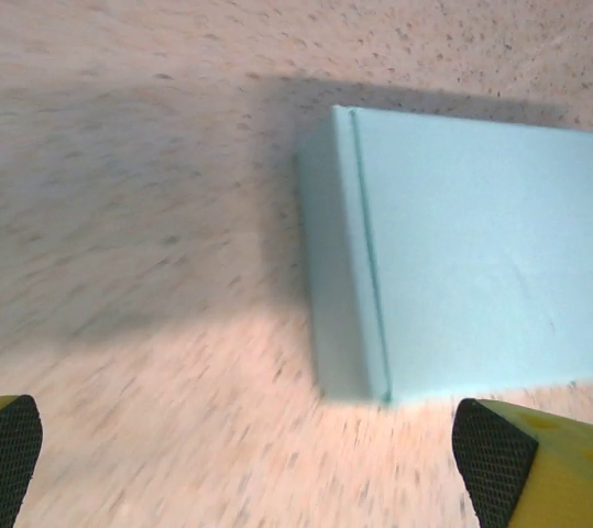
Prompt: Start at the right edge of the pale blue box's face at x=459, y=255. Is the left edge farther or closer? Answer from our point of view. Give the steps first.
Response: Normal (right, down, forward): (0.39, -0.18, -0.90)
Result: Closer.

